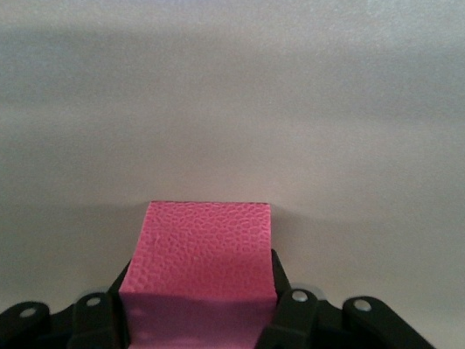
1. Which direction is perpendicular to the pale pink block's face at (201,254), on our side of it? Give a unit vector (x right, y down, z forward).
x=-0.01, y=-0.85, z=-0.52
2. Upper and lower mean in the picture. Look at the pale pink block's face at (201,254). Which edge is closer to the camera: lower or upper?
The lower edge
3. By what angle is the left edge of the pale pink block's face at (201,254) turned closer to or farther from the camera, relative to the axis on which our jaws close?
0°
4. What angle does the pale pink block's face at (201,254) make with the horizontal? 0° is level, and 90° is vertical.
84°
